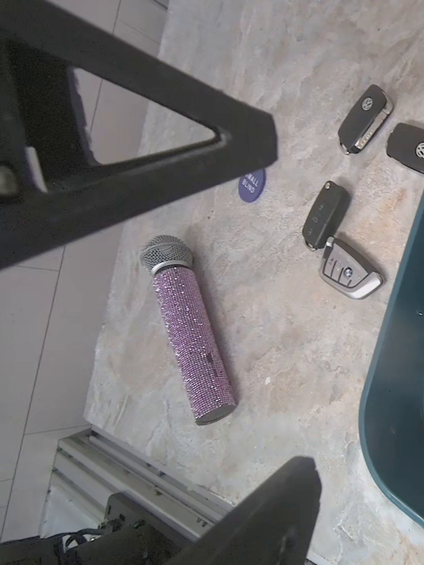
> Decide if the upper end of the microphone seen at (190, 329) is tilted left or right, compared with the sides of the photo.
Left.
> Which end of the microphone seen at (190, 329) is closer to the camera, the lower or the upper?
Lower.
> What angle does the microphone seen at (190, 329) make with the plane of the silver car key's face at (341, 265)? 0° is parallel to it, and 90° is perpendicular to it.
1°.
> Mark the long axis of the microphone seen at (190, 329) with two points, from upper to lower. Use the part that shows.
(161, 235) and (217, 420)
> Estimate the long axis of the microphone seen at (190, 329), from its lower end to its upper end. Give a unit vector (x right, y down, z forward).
[-0.23, -0.76, 0.60]
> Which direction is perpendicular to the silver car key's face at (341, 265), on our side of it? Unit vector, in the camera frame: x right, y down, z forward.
[-0.88, -0.09, -0.46]
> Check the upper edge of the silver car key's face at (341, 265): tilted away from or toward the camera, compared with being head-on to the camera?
Away.
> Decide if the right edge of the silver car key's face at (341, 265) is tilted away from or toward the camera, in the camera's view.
Toward.
